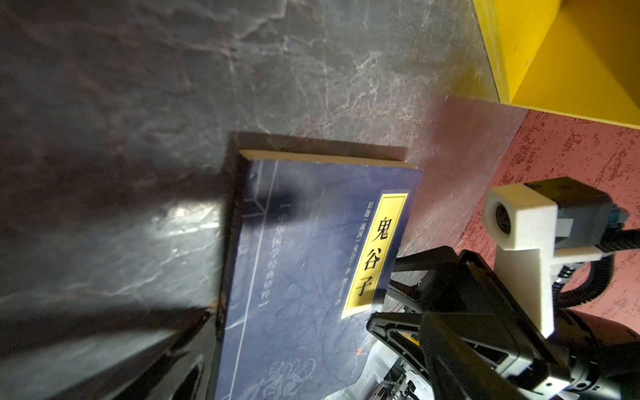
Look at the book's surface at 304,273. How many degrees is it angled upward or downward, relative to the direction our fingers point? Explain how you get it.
Normal (right, down, forward): [0.61, 0.41, -0.68]
Fingers: [-0.02, -0.45, 0.89]
Result: 4° down
